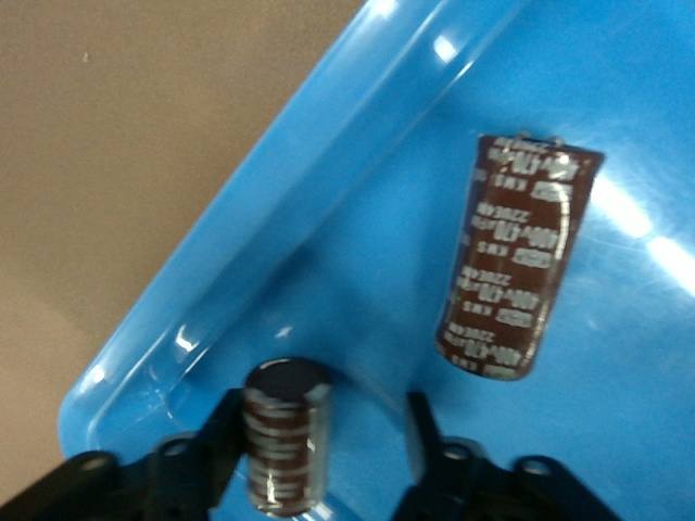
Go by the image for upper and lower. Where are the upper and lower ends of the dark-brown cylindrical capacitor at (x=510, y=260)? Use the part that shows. (x=545, y=141) and (x=476, y=373)
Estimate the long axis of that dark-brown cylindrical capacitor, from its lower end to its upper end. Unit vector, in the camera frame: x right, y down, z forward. (0.13, -0.92, -0.37)
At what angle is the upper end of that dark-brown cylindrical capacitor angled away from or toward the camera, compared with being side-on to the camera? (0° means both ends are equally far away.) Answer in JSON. {"direction": "toward", "degrees": 18}
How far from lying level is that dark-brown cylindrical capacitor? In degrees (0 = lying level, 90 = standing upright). 1°
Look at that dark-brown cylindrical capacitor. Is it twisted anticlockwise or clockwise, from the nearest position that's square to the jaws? clockwise
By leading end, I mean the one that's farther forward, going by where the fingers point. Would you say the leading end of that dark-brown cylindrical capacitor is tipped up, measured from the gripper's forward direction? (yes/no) no
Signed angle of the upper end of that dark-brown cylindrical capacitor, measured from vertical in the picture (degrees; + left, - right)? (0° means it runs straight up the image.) -16
